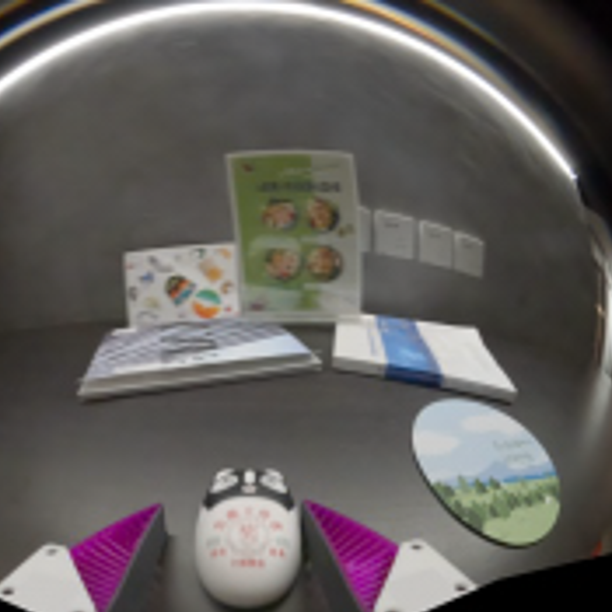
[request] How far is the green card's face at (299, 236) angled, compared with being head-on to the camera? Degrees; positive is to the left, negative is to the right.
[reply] -5
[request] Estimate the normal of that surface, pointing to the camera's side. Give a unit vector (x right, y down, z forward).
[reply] x=0.09, y=0.24, z=-0.97
